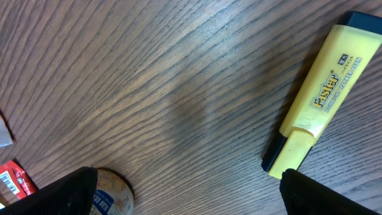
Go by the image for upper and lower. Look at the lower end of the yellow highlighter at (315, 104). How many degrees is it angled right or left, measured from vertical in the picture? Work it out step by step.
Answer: Ends: lower (273, 177); upper (369, 13)
Result: 30 deg left.
